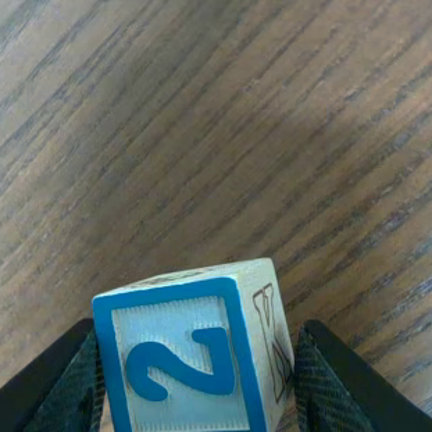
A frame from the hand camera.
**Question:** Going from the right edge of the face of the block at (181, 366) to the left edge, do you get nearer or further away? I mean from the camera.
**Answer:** Further away

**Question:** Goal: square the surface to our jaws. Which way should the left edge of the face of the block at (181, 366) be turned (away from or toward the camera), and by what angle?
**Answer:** Turn it 18 degrees toward the camera

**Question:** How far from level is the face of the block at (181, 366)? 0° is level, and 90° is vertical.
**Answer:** 3 degrees

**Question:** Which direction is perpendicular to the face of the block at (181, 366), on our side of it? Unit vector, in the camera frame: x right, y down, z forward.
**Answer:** [-0.26, 0.02, -0.97]

